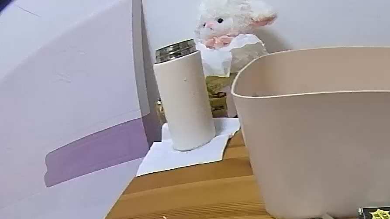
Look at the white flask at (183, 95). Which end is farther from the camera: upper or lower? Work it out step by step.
Ends: upper (173, 44); lower (196, 147)
Axis, lower to upper (right, down, forward): x=-0.26, y=-0.93, z=-0.26
Result: lower

